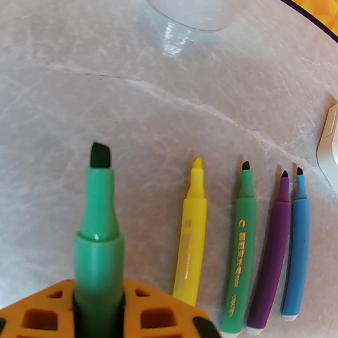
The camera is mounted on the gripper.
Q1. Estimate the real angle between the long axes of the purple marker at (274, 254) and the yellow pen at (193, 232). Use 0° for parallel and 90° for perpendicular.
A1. 9 degrees.

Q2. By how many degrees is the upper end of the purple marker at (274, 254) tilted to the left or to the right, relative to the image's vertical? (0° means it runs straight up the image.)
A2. Right by 12 degrees.

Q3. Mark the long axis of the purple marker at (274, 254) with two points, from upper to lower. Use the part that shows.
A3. (284, 170) and (250, 334)

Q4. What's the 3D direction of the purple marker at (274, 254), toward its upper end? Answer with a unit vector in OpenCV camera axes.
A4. [0.20, -0.92, 0.33]

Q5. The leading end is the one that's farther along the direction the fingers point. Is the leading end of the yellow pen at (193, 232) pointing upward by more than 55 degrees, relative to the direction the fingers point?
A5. No.

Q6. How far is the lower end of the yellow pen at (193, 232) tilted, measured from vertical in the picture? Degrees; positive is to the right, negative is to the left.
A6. -5

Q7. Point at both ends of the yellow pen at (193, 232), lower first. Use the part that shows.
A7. (184, 305) and (196, 157)

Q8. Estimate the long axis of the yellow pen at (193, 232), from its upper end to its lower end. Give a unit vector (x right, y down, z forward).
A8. [-0.04, 0.95, -0.32]

